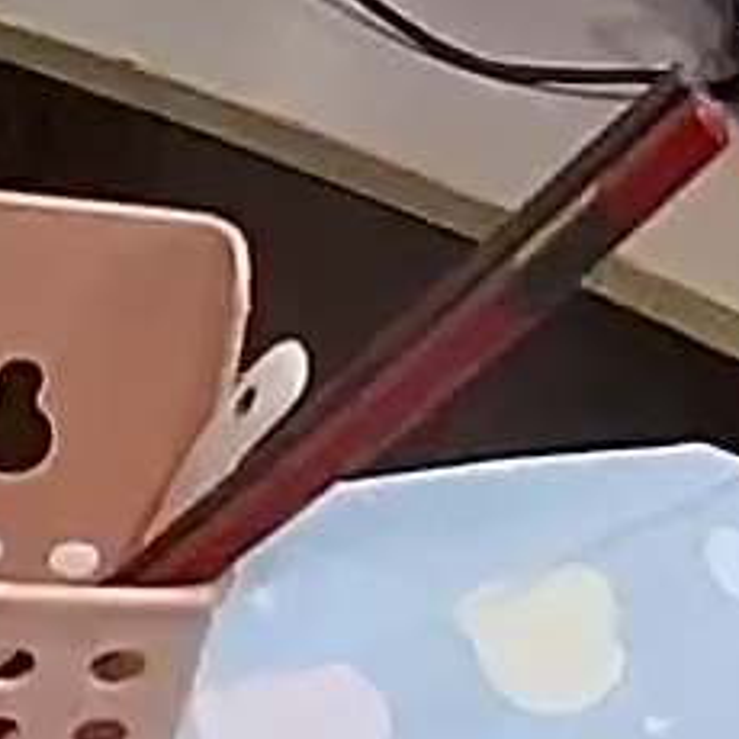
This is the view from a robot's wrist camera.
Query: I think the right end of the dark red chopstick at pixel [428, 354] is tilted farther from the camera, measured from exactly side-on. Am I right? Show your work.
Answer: Ends: right [711, 93]; left [130, 605]
Axis, left to right (right, down, forward): [0.68, -0.57, -0.46]
Result: No.
